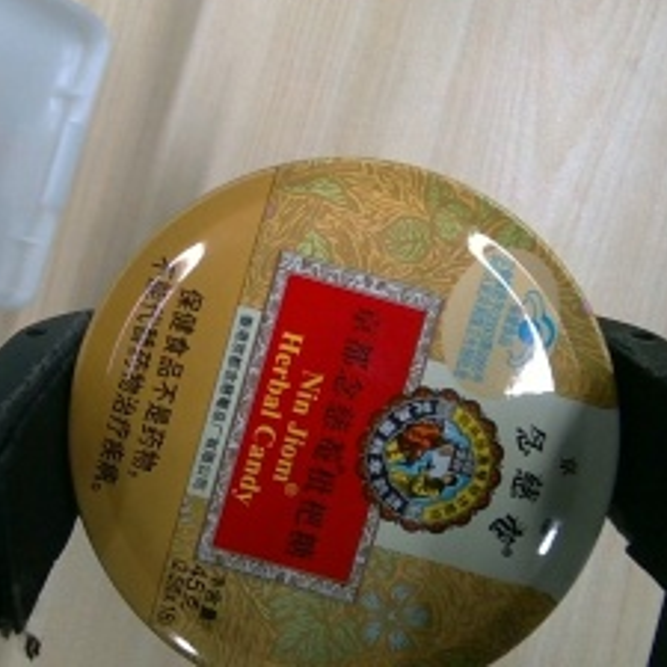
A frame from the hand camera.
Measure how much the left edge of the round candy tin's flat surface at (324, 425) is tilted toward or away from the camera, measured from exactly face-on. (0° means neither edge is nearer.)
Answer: 4° toward.
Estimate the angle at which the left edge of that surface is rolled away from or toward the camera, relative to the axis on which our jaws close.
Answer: 1° away.
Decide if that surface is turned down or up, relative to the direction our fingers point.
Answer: Up.
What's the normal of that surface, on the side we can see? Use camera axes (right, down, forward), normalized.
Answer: (0.08, 0.05, -1.00)
